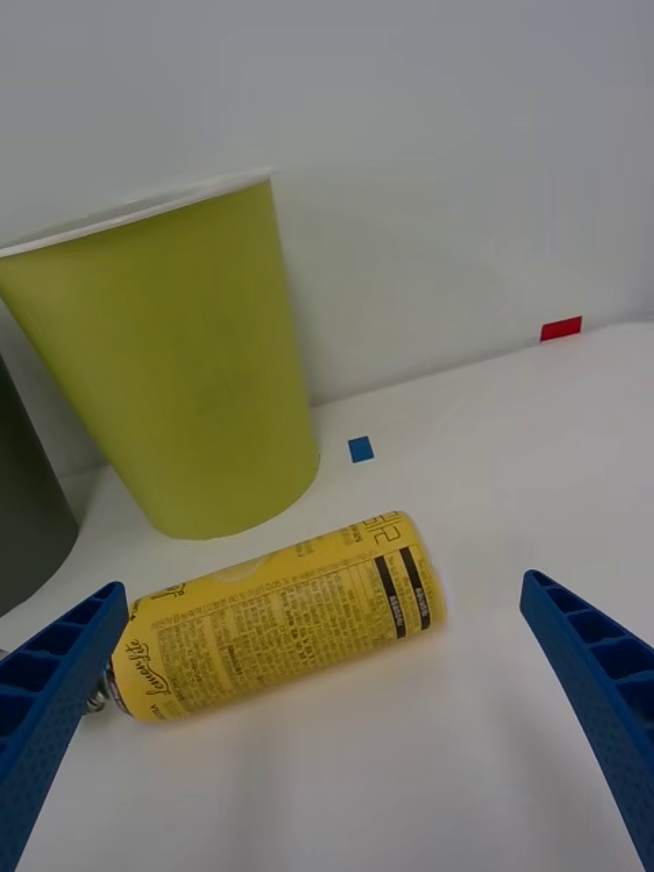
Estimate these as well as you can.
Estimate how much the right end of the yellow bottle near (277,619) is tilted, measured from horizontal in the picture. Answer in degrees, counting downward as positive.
-22
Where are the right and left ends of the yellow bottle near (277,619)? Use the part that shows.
(429,557) and (105,687)
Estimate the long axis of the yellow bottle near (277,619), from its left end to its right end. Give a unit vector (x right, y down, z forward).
(0.93, -0.35, 0.10)
